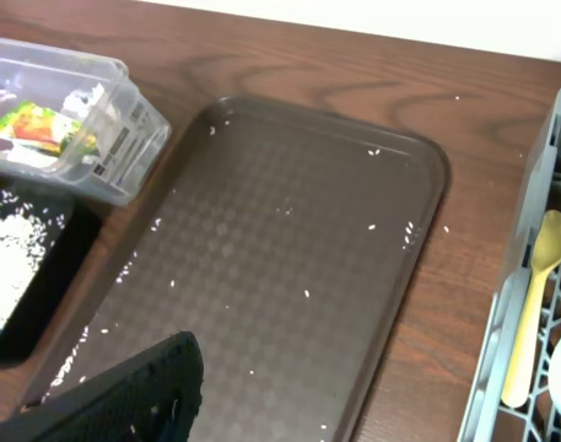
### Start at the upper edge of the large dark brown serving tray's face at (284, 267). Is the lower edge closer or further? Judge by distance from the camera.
closer

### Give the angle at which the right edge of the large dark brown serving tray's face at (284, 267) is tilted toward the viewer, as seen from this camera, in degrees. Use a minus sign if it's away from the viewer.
23

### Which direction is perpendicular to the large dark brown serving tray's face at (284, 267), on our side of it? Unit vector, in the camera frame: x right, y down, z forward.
[-0.37, -0.37, -0.85]

